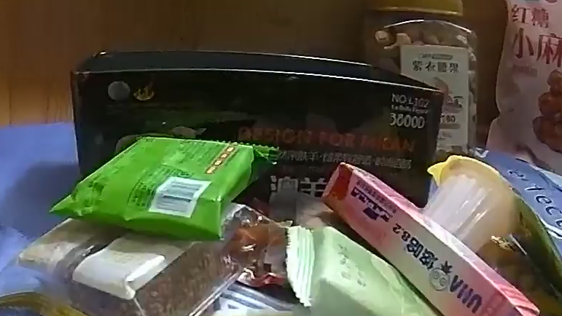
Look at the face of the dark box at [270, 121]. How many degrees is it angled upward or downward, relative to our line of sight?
Downward by 13 deg
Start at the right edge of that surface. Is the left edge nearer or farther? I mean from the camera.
Nearer
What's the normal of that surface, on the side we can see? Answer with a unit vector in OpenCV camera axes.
x=0.20, y=0.28, z=-0.94
